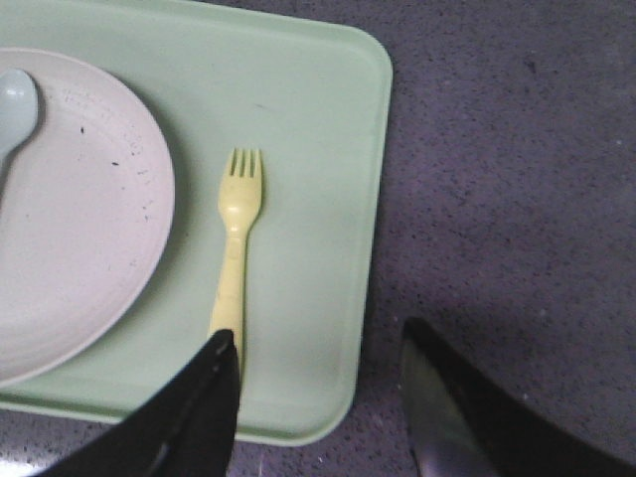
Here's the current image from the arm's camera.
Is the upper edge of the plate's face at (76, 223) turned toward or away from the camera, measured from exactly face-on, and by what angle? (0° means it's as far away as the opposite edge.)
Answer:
away by 18°
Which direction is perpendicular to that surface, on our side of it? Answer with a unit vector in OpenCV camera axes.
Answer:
[0.09, -0.26, -0.96]
